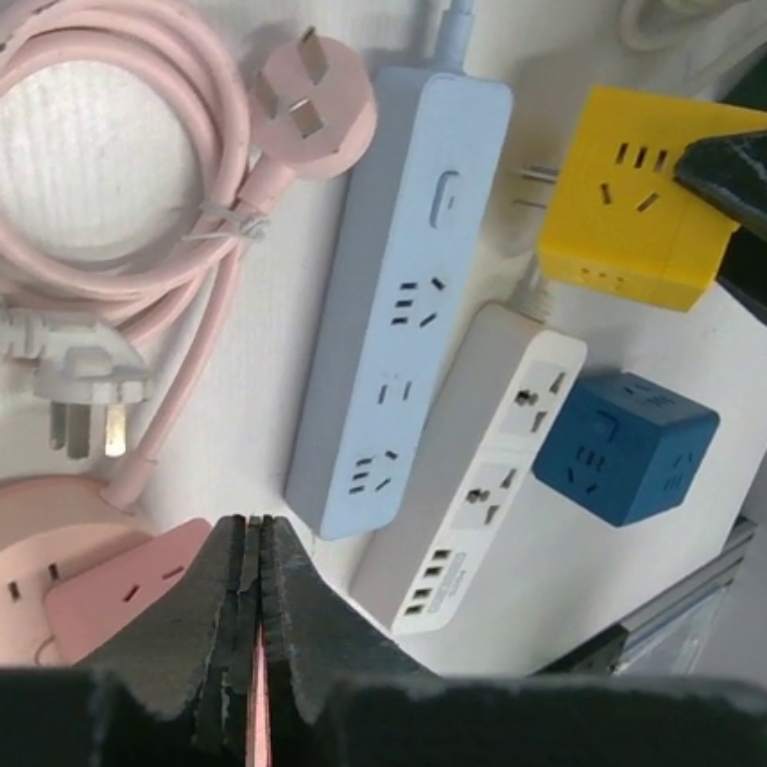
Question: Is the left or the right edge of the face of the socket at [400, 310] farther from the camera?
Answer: Right.

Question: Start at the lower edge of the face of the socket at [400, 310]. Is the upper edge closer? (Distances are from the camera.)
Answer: Yes.

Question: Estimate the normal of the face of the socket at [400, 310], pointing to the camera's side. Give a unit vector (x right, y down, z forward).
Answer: x=0.64, y=0.42, z=-0.65

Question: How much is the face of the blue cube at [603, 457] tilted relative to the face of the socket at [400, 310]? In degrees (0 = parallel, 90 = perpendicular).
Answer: 88 deg.

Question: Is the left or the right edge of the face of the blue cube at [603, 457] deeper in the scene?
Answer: Left.

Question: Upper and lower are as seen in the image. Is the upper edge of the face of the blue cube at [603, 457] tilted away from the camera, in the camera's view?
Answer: No.

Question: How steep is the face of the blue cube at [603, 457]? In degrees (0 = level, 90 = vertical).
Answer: 89 deg.

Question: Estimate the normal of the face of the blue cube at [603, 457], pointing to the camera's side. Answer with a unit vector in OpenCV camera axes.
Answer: x=-0.71, y=0.08, z=-0.70

